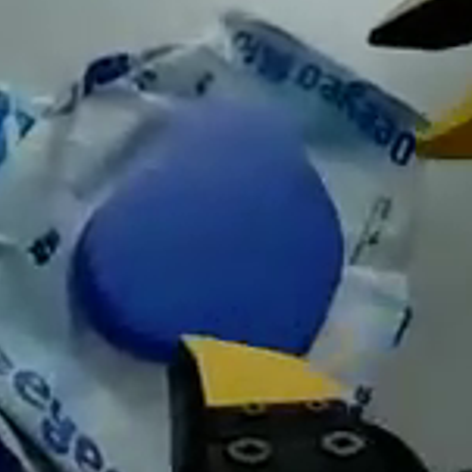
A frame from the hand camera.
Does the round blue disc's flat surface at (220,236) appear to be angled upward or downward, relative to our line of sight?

upward

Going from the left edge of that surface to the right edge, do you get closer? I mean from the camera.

no

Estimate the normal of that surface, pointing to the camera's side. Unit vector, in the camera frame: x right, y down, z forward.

(0.54, -0.52, -0.66)

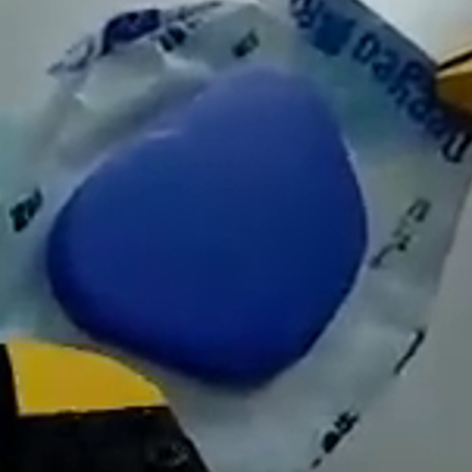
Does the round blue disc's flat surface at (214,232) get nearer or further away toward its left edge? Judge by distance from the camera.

nearer

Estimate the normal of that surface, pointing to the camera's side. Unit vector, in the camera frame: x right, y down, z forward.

(0.61, -0.34, -0.72)

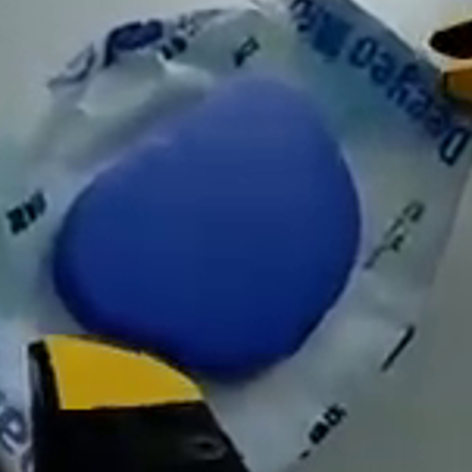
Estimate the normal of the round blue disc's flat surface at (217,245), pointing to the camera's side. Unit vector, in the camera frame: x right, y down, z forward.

(0.51, -0.38, -0.77)

